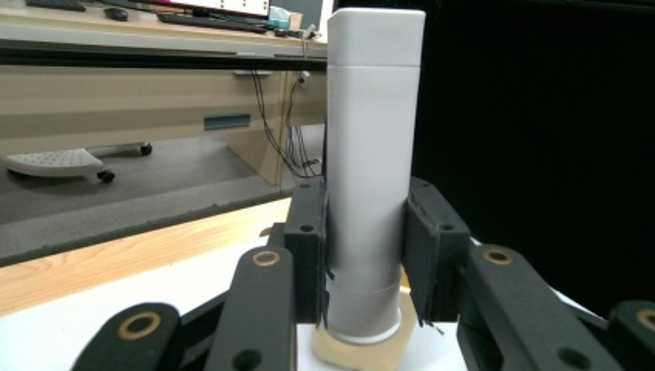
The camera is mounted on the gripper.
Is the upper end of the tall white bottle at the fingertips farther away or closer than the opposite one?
Closer
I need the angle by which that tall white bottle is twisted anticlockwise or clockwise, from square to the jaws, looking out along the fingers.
Clockwise by 3 deg
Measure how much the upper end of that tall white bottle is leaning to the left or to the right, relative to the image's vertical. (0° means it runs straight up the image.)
Right by 5 deg
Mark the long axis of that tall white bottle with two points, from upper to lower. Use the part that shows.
<385, 9> and <356, 343>
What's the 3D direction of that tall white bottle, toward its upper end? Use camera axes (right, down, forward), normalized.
[0.05, -0.96, -0.29]
